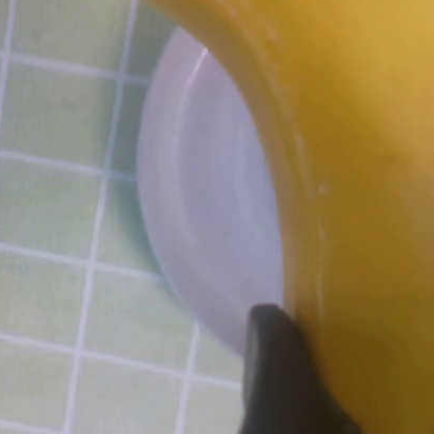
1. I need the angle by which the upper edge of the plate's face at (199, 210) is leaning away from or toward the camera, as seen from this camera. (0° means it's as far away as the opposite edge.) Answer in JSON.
{"direction": "toward", "degrees": 1}
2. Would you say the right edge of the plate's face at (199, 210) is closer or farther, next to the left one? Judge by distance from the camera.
Farther
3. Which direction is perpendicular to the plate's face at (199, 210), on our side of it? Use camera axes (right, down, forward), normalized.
[0.43, 0.03, -0.90]
